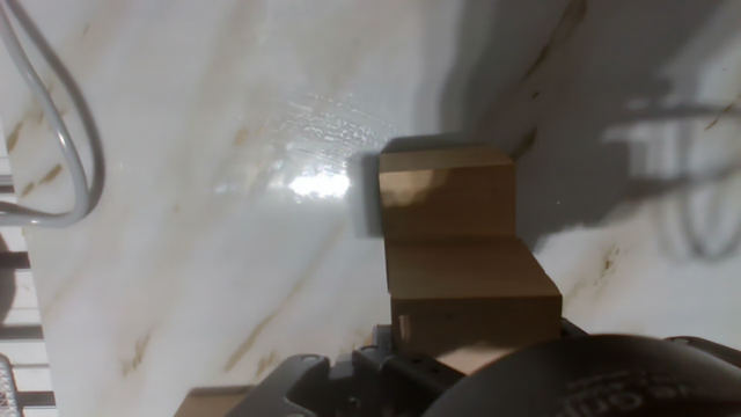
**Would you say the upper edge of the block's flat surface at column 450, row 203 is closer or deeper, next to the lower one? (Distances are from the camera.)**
Closer

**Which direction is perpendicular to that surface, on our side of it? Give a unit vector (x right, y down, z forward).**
[-0.02, 0.21, -0.98]

